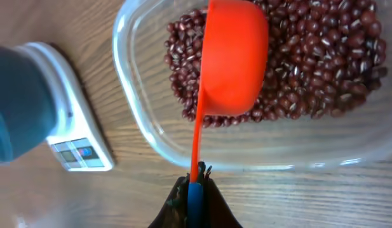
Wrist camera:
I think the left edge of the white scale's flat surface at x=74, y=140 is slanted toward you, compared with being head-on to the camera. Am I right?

No

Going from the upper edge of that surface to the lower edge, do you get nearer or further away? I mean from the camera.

Further away

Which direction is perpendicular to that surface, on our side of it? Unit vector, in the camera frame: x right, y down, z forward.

[-0.47, 0.43, -0.77]

